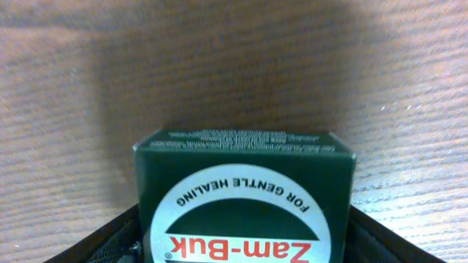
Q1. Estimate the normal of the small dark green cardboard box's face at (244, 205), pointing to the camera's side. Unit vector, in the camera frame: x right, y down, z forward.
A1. x=-0.05, y=0.22, z=-0.97

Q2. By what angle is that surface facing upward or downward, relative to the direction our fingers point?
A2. 14 degrees up

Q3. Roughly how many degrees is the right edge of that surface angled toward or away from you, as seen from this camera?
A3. 1 degree toward

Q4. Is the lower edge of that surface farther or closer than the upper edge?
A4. Farther

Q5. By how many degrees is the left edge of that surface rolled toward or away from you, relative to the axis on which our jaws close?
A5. 2 degrees away

